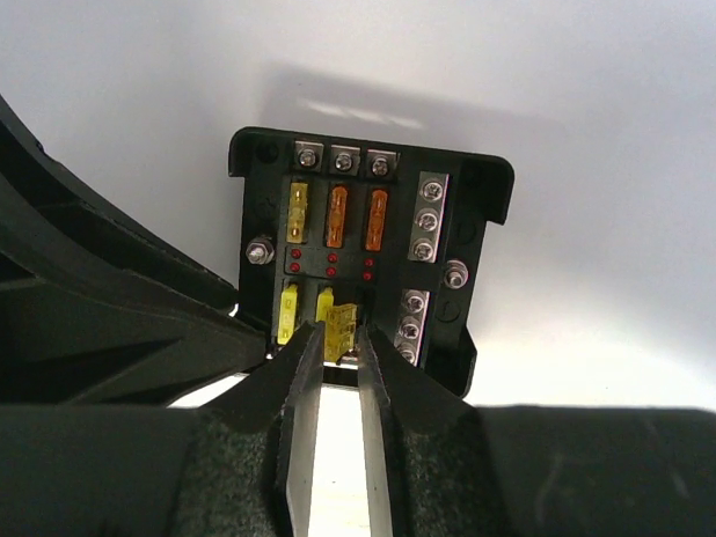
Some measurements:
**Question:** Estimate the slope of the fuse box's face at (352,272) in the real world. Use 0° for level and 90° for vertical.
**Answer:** 3 deg

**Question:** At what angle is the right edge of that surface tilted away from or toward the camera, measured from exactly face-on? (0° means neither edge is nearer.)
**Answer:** 5 deg toward the camera

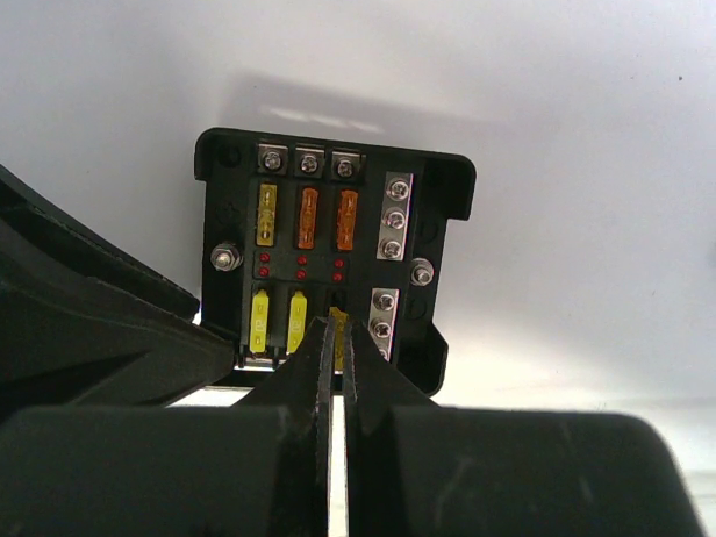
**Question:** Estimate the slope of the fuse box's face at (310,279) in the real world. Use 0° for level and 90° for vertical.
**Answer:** 4 deg

